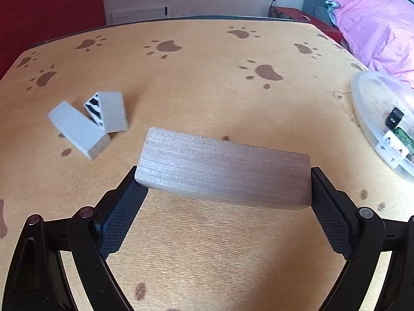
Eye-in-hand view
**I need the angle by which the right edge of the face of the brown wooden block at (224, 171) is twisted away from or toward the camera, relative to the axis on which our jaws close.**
Away by 6 degrees.

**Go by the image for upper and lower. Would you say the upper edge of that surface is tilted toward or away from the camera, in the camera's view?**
Away.

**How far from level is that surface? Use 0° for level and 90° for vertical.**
16 degrees.

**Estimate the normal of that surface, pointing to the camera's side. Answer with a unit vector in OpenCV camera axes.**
(0.03, -0.31, -0.95)

